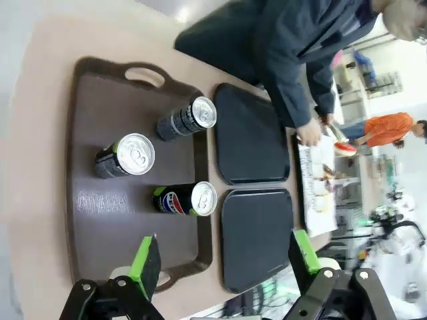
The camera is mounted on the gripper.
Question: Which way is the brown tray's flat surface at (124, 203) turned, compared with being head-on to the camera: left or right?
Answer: right

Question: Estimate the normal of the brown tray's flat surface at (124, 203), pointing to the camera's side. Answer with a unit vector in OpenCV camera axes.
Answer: x=0.68, y=-0.12, z=-0.72

